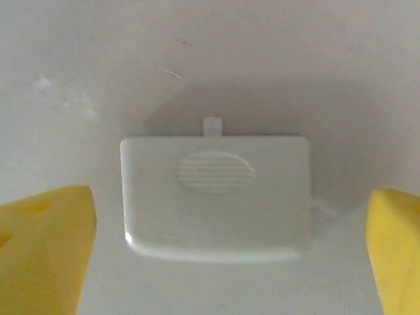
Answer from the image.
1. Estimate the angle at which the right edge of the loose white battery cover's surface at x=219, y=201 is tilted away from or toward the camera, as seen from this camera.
toward by 3 degrees
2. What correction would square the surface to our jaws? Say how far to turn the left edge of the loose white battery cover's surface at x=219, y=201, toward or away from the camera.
turn it toward the camera by 1 degree
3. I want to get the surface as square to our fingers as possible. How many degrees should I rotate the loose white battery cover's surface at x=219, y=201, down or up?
turn it down by 21 degrees
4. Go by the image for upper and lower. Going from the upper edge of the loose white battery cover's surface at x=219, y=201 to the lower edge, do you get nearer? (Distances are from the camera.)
no
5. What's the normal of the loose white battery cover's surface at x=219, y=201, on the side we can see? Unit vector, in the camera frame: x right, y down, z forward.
[-0.06, 0.33, -0.94]
